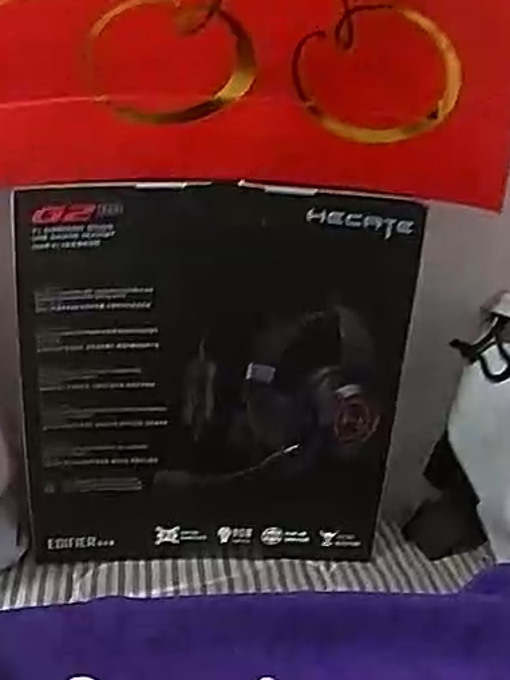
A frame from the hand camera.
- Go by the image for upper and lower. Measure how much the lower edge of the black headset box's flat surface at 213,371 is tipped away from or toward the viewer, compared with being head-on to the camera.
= Away from the viewer by 17 degrees
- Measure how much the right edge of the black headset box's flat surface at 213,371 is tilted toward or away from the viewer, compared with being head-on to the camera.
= Away from the viewer by 5 degrees
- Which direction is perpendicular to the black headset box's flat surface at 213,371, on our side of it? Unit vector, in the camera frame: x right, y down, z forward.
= (0.12, 0.26, -0.96)
